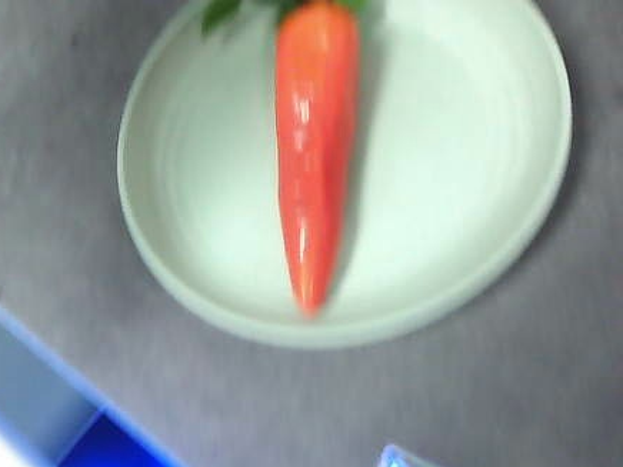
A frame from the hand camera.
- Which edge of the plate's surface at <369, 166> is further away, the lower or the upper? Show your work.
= Normal (right, down, forward): x=-0.12, y=-0.34, z=-0.93
Result: the upper edge
